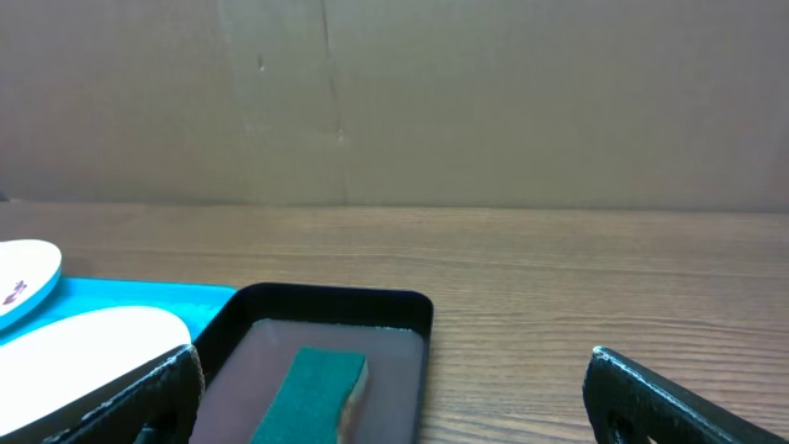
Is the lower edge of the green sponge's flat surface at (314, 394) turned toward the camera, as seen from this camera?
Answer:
Yes
